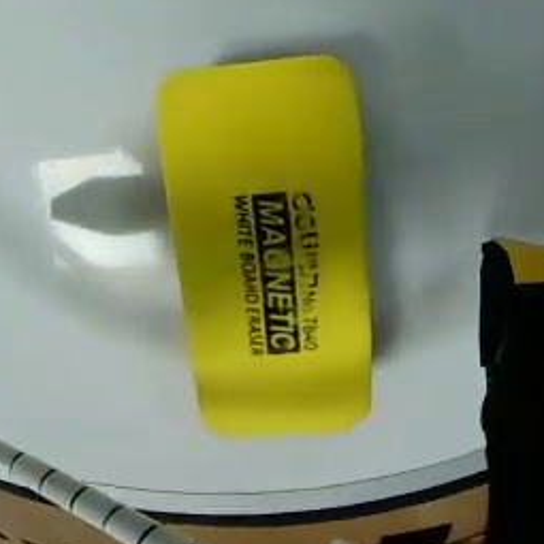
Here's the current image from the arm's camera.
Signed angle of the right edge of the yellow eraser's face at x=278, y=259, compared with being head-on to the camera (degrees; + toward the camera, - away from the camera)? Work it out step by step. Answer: Normal (right, down, forward): x=-0.02, y=0.36, z=-0.93
Result: 0
